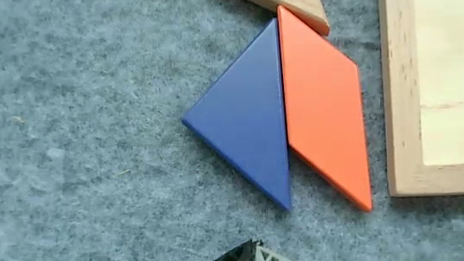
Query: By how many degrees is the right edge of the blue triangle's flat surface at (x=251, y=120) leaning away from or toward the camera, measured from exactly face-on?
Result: 4° toward
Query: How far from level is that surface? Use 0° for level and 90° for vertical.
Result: 3°
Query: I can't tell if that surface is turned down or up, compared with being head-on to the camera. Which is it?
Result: Up
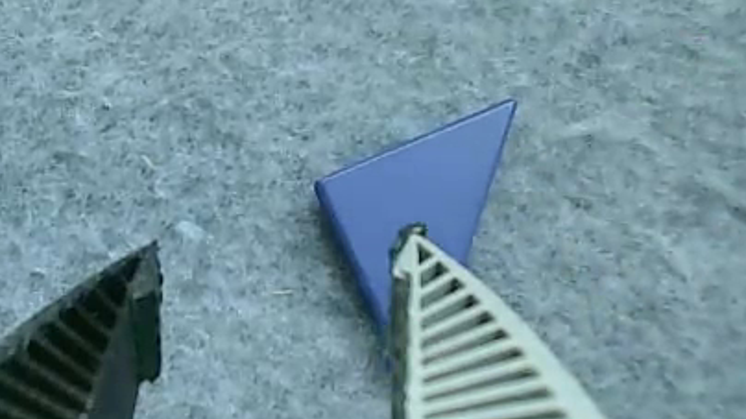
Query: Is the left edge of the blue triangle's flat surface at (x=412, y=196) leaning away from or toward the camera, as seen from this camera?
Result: Toward
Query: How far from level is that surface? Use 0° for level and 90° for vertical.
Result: 3°
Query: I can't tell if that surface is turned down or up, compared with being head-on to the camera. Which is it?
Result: Up
